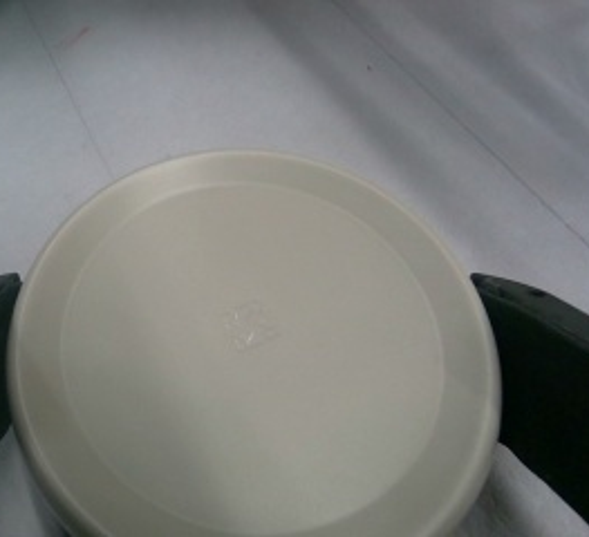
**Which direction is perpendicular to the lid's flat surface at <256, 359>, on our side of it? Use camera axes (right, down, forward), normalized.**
(0.16, -0.53, -0.83)

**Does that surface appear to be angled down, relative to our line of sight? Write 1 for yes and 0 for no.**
0

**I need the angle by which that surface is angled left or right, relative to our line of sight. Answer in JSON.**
{"direction": "right", "degrees": 6}

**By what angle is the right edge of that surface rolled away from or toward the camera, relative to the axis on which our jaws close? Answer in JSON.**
{"direction": "toward", "degrees": 1}

